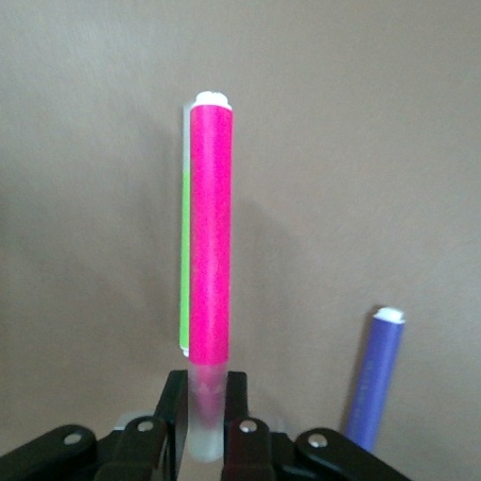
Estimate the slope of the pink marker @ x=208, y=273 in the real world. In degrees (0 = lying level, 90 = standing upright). 8 degrees
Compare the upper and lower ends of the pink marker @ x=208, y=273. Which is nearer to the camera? the upper end
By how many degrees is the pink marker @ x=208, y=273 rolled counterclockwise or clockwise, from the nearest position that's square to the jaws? 2 degrees clockwise
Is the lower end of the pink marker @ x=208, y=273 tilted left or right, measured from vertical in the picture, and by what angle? 1 degree left
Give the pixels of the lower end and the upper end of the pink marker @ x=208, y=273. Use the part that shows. x=206, y=461 and x=211, y=92
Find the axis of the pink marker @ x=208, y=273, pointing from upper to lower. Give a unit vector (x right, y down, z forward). [-0.02, 1.00, 0.09]
